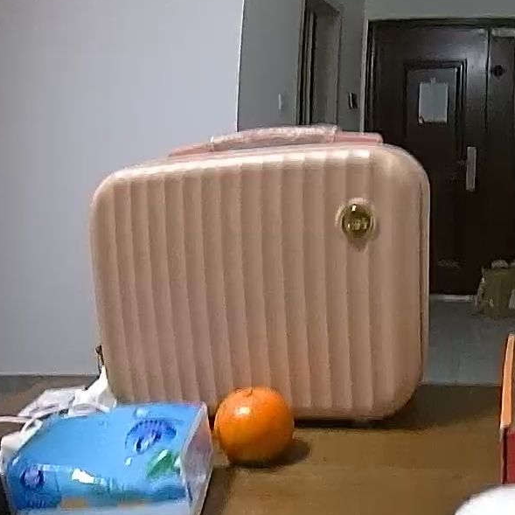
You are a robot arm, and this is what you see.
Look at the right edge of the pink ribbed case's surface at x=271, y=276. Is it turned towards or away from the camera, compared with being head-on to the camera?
towards

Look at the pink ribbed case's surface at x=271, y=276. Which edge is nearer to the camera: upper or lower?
upper

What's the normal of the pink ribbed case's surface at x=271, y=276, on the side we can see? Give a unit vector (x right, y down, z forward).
[-0.33, 0.13, -0.94]

